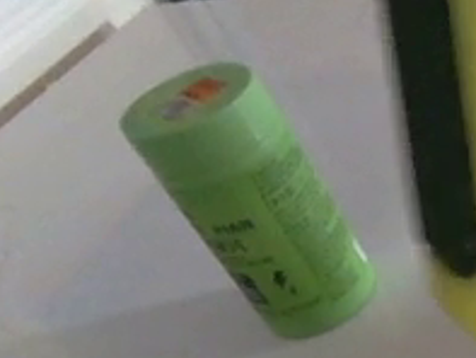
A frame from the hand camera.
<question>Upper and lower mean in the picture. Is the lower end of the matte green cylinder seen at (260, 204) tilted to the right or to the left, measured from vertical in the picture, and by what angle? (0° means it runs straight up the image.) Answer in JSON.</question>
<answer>{"direction": "right", "degrees": 33}</answer>
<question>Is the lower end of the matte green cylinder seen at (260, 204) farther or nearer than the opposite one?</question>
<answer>Farther.</answer>
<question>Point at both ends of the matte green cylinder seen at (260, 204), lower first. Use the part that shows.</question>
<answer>(337, 325) and (176, 74)</answer>
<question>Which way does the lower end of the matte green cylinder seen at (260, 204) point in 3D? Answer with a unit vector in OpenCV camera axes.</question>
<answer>[0.44, 0.78, 0.44]</answer>
